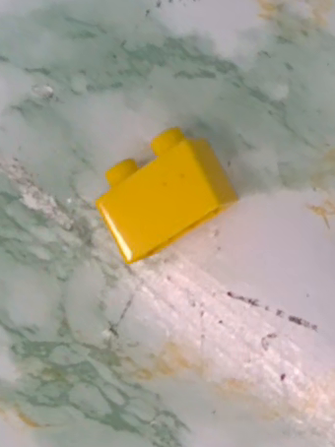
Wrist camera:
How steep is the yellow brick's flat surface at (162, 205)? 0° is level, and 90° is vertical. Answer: 1 deg
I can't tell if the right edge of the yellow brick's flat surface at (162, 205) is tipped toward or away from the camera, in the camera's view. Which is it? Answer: Toward the camera
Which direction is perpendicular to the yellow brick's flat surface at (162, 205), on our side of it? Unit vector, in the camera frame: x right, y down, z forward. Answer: (-0.39, 0.10, -0.91)
